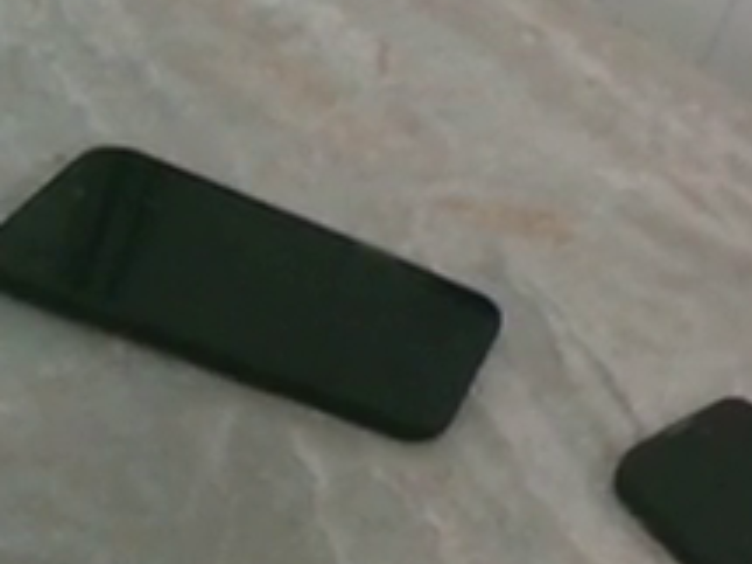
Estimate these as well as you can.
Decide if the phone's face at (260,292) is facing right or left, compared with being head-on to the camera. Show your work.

Normal (right, down, forward): x=0.23, y=-0.66, z=-0.72
Result: Right.

